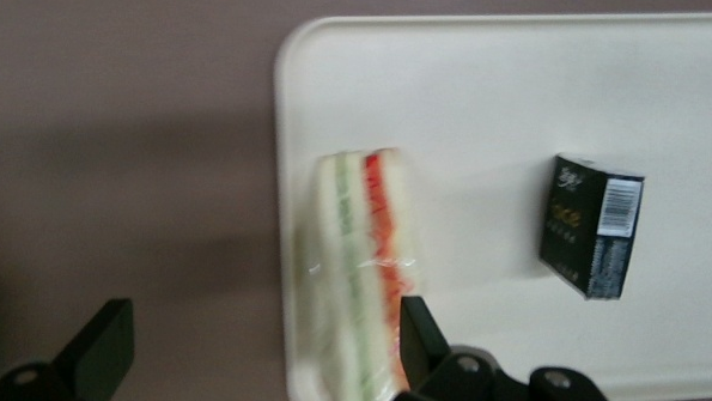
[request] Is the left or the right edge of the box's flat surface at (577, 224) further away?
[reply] The left edge.
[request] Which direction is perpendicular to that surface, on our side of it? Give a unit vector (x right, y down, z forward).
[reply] x=-0.97, y=-0.07, z=-0.22
